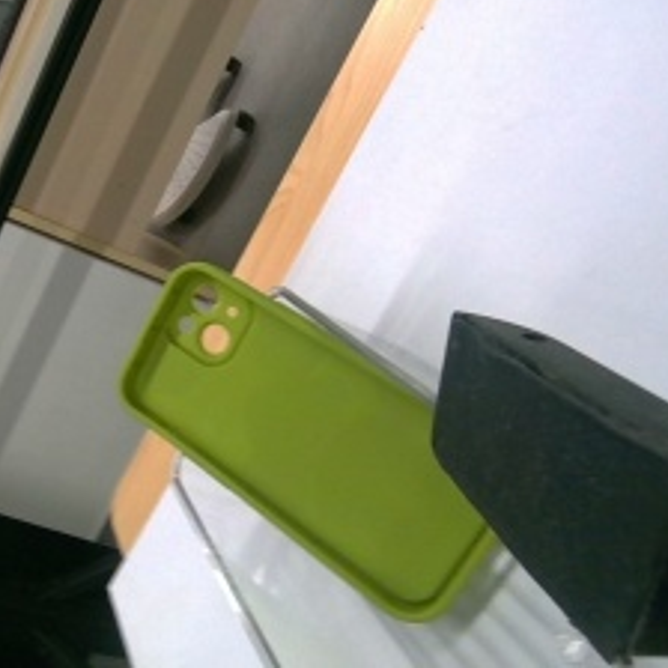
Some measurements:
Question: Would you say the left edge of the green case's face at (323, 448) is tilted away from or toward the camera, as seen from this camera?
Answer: away from the camera

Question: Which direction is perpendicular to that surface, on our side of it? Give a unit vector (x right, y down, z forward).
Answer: x=-0.25, y=0.00, z=-0.97

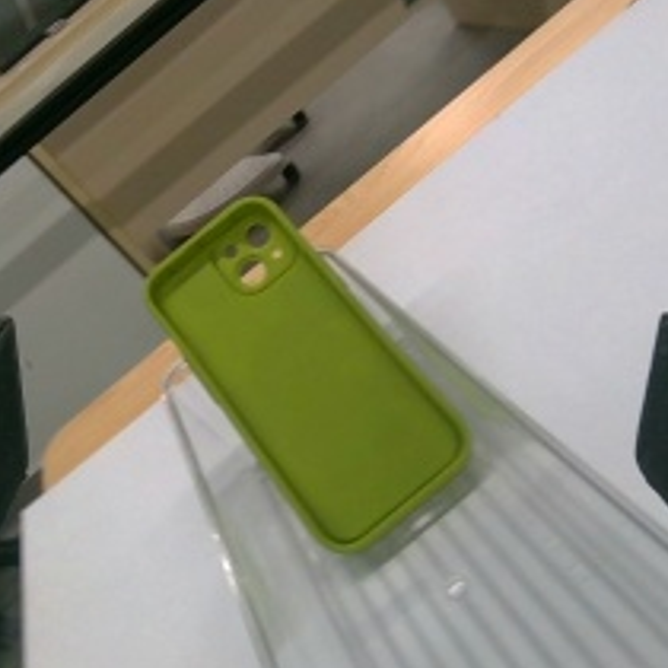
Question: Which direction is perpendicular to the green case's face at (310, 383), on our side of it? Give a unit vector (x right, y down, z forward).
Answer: x=-0.16, y=-0.21, z=-0.96

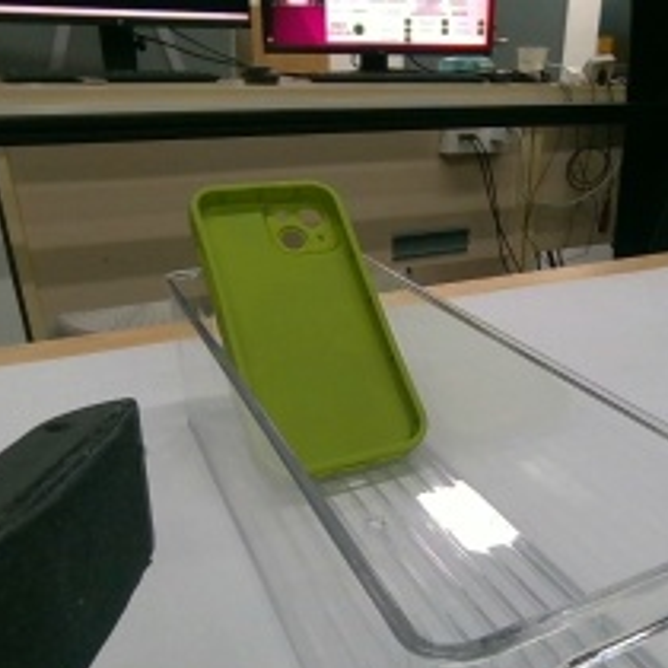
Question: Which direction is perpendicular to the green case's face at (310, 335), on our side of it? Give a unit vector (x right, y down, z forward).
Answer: x=0.20, y=-0.53, z=-0.82

